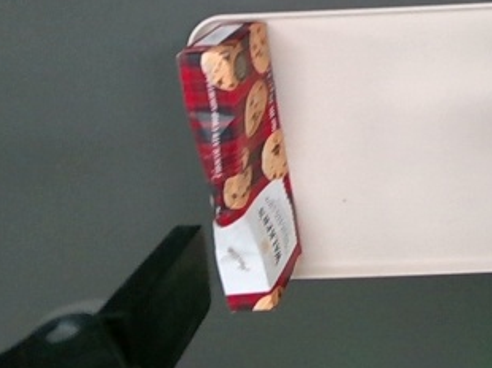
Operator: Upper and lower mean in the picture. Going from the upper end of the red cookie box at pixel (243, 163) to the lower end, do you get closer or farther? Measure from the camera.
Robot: farther
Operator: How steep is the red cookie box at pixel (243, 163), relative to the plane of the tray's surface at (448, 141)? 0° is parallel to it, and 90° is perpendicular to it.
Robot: 0 degrees
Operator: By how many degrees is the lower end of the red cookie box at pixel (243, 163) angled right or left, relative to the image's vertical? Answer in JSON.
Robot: {"direction": "right", "degrees": 11}
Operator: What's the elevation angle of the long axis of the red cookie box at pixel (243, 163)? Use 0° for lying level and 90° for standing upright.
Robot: 0 degrees
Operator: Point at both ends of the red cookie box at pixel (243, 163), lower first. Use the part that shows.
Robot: (271, 308) and (218, 26)
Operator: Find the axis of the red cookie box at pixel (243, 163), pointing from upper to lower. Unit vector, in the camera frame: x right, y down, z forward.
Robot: [0.19, 0.89, 0.42]
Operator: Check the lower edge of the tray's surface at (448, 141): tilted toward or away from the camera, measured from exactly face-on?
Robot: away
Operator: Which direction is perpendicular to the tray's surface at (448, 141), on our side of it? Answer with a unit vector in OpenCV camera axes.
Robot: [-0.28, 0.46, -0.84]
